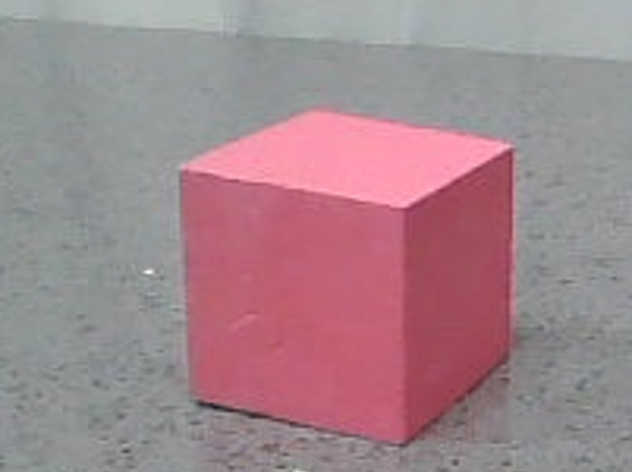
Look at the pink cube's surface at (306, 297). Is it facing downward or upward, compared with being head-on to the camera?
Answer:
downward
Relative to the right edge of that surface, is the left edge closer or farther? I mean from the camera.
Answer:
farther
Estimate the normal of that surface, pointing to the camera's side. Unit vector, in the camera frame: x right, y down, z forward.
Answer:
x=-0.54, y=0.30, z=-0.79
